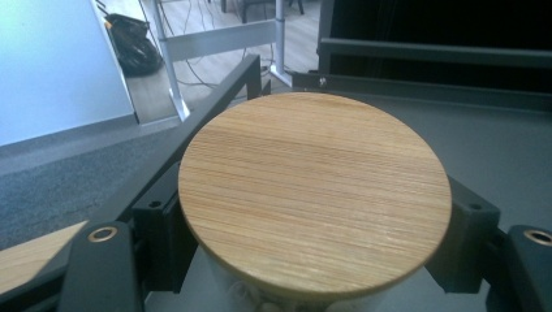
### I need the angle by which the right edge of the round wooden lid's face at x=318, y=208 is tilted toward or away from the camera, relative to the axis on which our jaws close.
0°

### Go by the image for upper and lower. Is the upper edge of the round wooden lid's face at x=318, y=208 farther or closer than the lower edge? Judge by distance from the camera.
farther

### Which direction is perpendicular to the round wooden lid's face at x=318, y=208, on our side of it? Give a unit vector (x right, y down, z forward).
(0.00, -0.69, -0.72)

